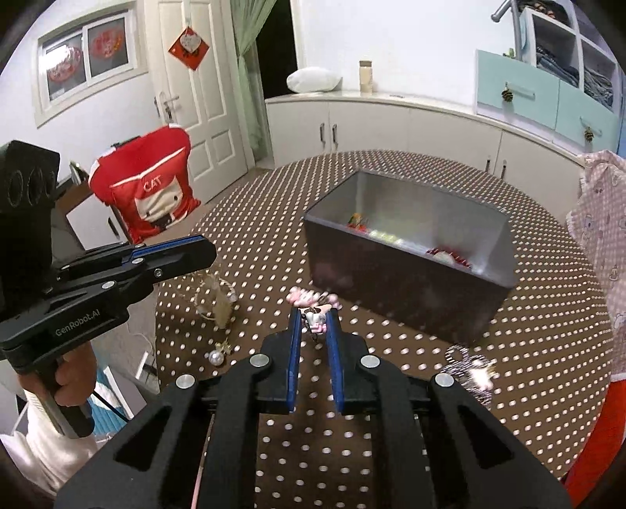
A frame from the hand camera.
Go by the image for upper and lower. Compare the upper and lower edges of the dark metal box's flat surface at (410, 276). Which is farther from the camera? lower
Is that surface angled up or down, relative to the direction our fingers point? down
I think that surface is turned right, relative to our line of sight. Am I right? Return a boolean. false
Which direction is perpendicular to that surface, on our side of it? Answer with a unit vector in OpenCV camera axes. [-0.55, 0.58, -0.60]
